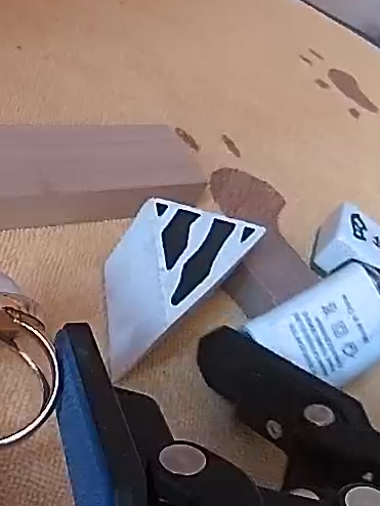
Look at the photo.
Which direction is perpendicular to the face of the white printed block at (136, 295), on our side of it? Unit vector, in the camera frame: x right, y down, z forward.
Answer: (-0.80, -0.16, -0.58)
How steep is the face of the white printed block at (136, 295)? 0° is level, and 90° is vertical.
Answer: 87°.
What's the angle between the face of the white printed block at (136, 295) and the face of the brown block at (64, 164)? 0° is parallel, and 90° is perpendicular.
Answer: 87°.
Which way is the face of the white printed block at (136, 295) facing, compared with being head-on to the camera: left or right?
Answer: Left.
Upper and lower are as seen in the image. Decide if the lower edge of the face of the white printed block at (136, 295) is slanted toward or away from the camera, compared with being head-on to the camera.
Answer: Toward.
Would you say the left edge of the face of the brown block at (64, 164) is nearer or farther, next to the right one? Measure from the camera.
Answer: Nearer.
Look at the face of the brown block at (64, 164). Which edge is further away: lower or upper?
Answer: Upper.
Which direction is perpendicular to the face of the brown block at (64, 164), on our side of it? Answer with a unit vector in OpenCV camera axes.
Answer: (0.51, -0.59, -0.63)
